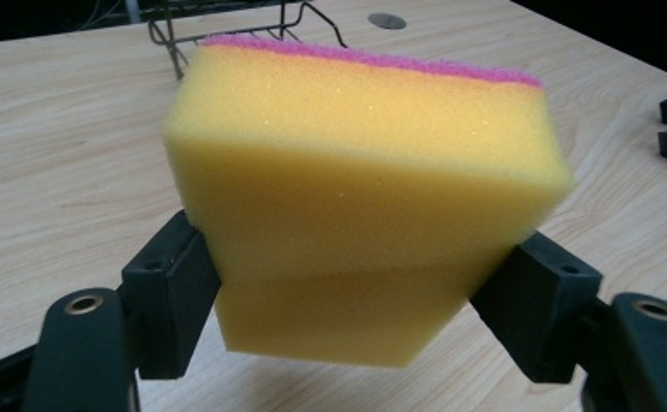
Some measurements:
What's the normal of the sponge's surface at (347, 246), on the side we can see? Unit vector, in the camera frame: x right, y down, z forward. x=-0.03, y=0.77, z=-0.63
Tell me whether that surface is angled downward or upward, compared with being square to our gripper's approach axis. Downward
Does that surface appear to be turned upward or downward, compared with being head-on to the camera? Downward
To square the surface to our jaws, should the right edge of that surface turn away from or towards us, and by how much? Turn it away from us by 5°
